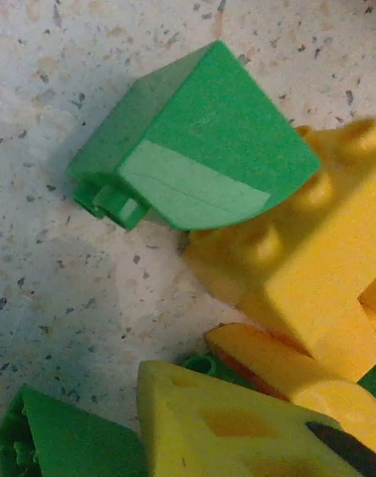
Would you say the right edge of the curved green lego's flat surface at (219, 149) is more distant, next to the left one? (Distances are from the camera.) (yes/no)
yes
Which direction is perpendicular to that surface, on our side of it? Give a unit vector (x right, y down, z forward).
(0.51, 0.18, -0.84)
